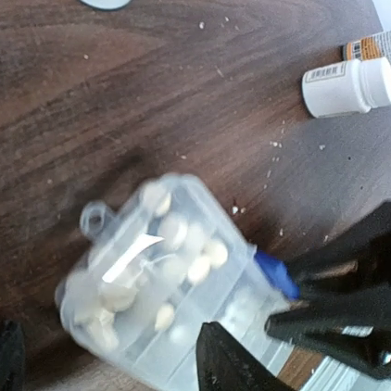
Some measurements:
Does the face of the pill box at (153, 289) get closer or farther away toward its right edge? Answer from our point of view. farther away
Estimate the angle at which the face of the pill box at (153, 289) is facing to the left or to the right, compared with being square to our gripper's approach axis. to the right by 26 degrees
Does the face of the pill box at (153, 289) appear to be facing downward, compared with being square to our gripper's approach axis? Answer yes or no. no
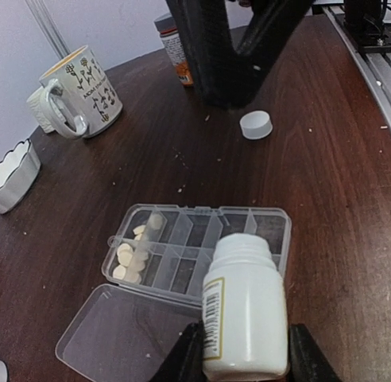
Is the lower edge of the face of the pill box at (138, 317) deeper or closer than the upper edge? closer
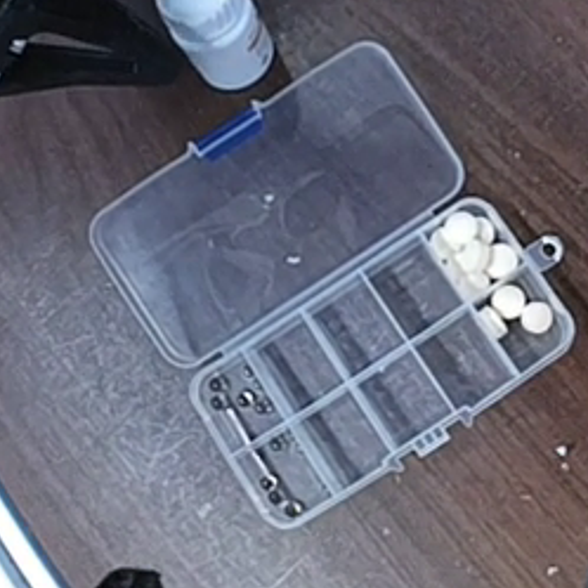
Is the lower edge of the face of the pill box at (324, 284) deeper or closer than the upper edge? closer
